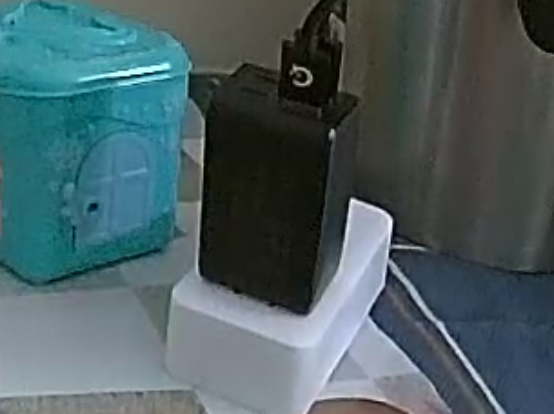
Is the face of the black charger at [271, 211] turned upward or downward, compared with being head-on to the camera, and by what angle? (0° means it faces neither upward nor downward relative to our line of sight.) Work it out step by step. Normal (right, down, forward): x=-0.27, y=0.41, z=-0.87
Result: 25 degrees down.
